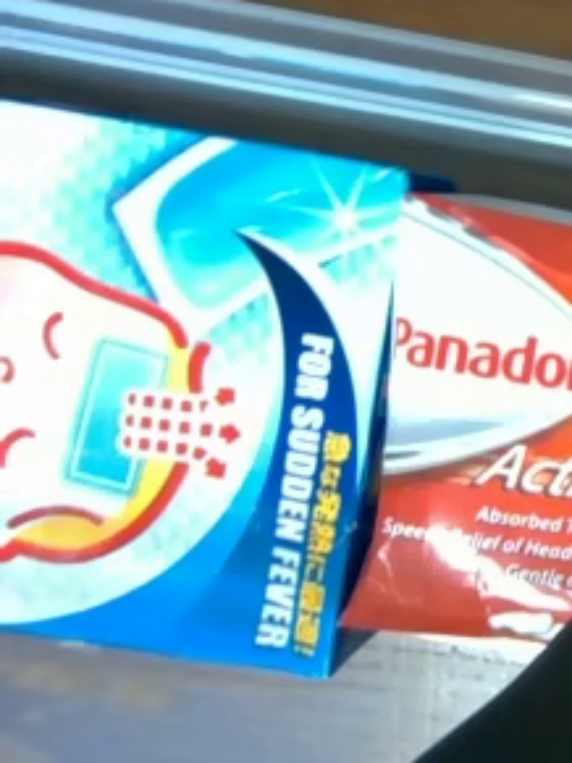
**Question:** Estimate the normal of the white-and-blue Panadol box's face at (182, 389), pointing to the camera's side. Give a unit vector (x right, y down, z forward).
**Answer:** [-0.51, 0.17, -0.85]

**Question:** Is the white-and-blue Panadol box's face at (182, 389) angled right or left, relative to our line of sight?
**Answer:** Left

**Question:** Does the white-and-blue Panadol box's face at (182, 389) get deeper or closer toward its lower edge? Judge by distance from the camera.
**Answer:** Deeper

